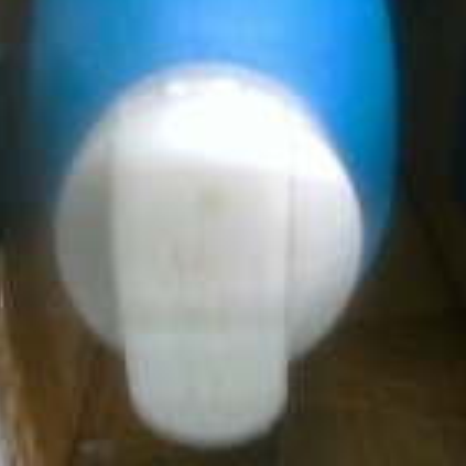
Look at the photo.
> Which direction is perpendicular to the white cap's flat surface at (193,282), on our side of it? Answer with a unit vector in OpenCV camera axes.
x=0.03, y=0.34, z=-0.94
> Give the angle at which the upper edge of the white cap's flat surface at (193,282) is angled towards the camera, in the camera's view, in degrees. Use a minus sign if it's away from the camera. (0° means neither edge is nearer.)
24
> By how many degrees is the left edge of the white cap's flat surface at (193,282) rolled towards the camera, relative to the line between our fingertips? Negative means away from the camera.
-4
